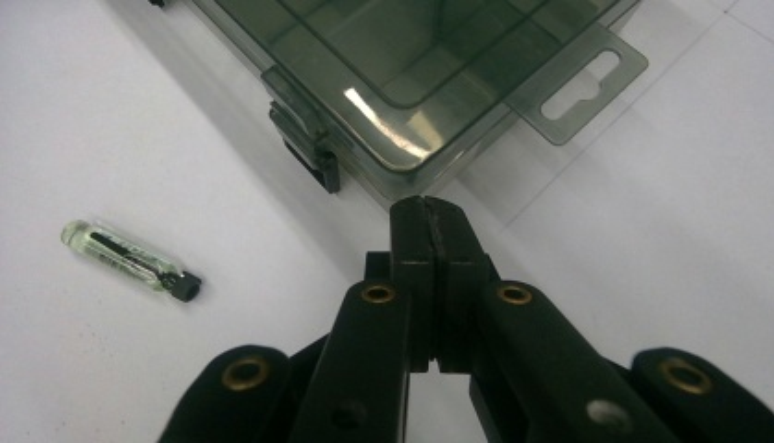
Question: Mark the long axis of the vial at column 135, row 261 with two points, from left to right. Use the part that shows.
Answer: column 64, row 226 and column 197, row 291

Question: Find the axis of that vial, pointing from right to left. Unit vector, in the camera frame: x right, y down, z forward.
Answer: [-0.91, -0.38, 0.15]

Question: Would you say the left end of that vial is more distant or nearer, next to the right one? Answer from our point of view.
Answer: more distant

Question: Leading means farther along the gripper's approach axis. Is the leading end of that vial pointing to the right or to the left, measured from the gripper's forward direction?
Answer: to the left

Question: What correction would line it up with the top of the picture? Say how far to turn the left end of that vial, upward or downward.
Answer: turn it downward by 26 deg

